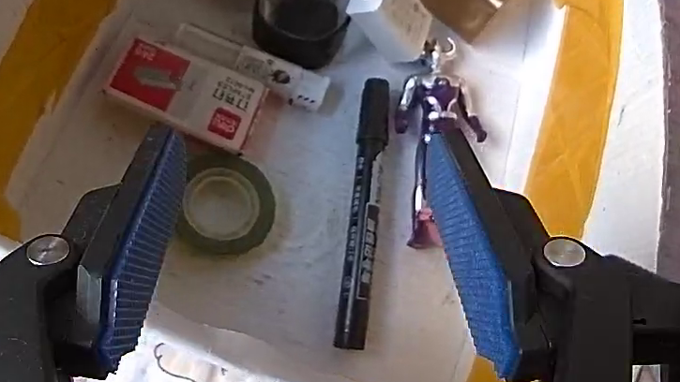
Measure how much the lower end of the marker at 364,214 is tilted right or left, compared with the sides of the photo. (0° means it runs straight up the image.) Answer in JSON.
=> {"direction": "left", "degrees": 6}
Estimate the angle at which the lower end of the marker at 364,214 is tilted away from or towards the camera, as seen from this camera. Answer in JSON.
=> {"direction": "towards", "degrees": 14}
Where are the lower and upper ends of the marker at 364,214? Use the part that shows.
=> 348,349 and 377,77
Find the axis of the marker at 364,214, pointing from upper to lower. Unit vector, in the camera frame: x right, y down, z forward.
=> [-0.11, 0.96, -0.27]
